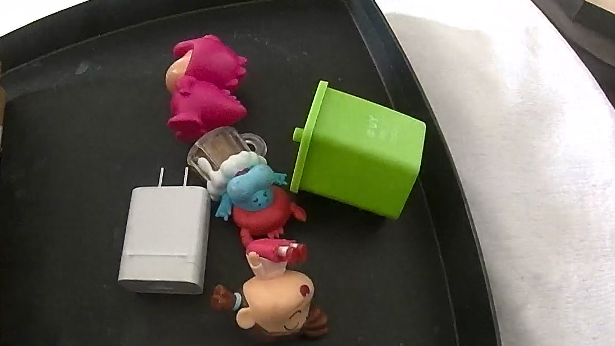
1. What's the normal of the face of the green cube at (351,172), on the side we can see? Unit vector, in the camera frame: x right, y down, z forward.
[-0.16, 0.50, -0.85]
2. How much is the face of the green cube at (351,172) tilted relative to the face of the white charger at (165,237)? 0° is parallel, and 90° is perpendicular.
64°
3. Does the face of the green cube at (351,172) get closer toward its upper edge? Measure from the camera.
yes
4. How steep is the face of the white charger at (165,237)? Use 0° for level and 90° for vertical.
2°
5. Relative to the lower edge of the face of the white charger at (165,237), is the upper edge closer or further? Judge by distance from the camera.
further
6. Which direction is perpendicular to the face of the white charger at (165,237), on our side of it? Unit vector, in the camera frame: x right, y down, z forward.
[0.06, -0.54, -0.84]
